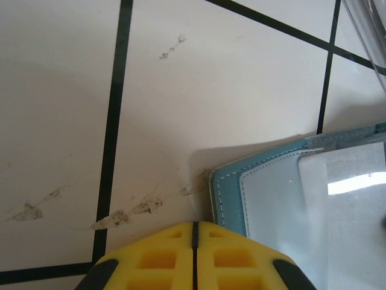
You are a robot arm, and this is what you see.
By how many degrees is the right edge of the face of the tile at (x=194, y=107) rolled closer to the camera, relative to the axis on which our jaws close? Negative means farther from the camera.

-25

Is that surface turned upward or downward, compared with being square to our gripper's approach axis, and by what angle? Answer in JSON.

{"direction": "up", "degrees": 21}

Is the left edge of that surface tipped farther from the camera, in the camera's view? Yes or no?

no

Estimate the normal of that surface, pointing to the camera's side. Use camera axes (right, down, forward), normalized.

x=0.43, y=0.08, z=-0.90

